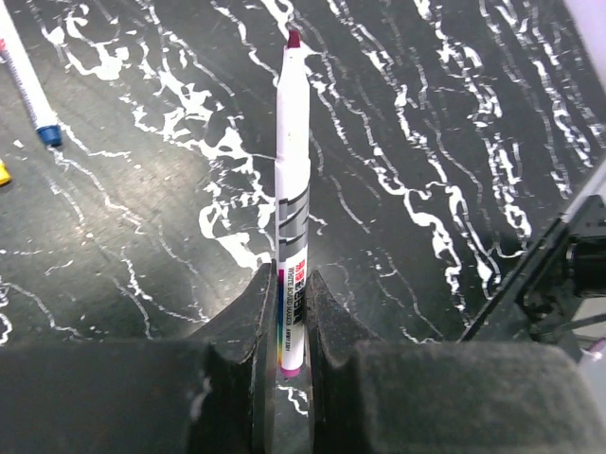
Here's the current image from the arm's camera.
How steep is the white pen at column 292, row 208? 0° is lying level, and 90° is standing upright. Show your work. Ends: lower column 289, row 376; upper column 295, row 31
Axis, upper to lower (right, down, forward): x=-0.03, y=0.84, z=0.54
Up: x=0.46, y=-0.11, z=-0.88
Result: 36 degrees
